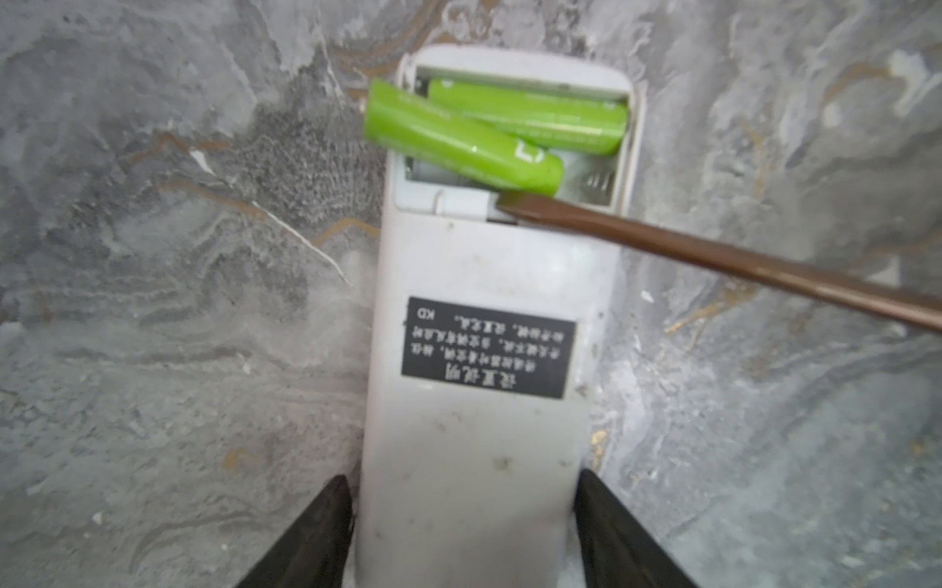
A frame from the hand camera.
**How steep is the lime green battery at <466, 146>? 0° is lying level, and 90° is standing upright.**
17 deg.

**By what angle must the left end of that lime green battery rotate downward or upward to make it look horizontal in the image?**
Turn it 20 deg down.

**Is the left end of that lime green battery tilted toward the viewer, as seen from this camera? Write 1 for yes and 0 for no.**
1

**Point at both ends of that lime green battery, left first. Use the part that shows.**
<364, 109> and <560, 182>

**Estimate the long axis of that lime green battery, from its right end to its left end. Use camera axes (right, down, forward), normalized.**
[-0.93, -0.21, -0.31]

